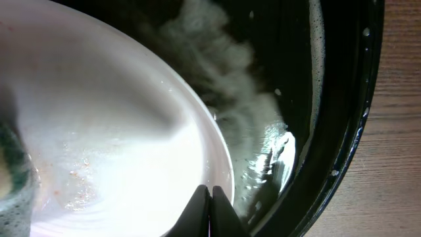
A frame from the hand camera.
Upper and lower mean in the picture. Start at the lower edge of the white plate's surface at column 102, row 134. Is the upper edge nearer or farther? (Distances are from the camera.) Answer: nearer
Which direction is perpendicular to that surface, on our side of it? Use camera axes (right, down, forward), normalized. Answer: [0.09, 0.39, -0.92]
